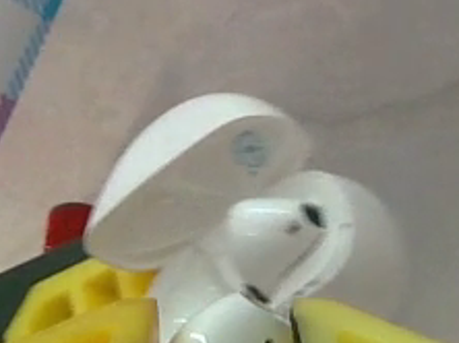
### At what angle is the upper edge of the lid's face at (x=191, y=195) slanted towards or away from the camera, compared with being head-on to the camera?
Towards by 46 degrees.

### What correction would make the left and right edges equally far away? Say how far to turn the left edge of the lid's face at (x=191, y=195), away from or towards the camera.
Turn it away from the camera by 4 degrees.

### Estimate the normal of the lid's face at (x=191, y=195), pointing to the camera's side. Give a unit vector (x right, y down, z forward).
[0.09, 0.70, -0.71]

